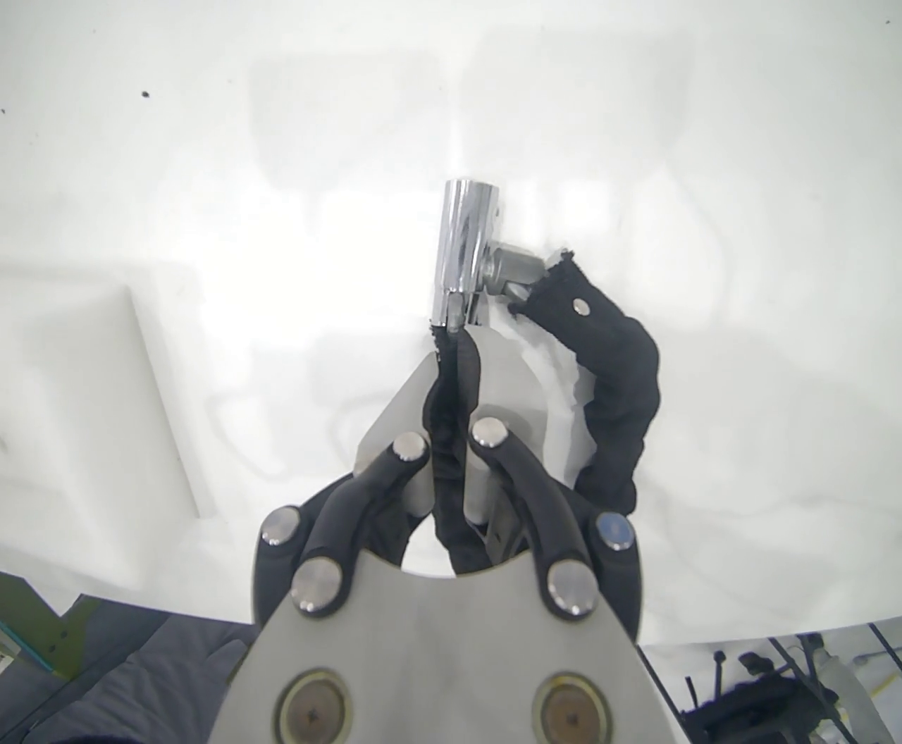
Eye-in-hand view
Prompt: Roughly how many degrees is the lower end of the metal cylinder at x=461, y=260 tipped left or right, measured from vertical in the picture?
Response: 9 degrees left

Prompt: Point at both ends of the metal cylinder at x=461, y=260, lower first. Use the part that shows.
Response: x=449, y=332 and x=474, y=180

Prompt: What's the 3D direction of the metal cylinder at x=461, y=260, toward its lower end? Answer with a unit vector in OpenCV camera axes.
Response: x=-0.16, y=0.93, z=0.33

